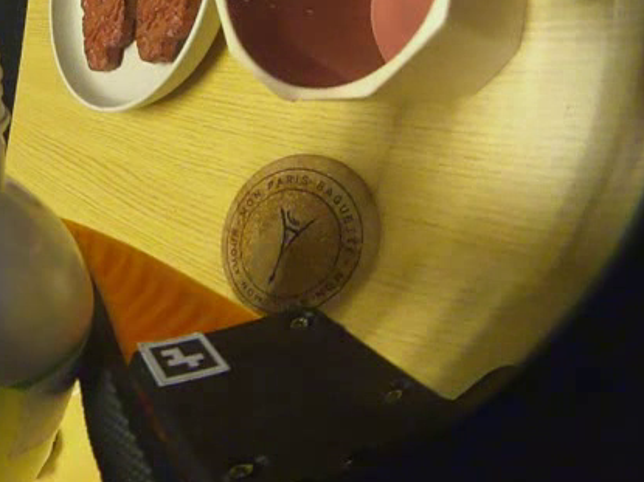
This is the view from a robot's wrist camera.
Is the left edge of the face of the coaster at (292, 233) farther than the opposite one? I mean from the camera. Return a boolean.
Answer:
True
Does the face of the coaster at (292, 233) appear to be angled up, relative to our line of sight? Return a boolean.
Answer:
False
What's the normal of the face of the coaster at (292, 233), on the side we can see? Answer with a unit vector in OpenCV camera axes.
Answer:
(-0.53, 0.18, -0.83)
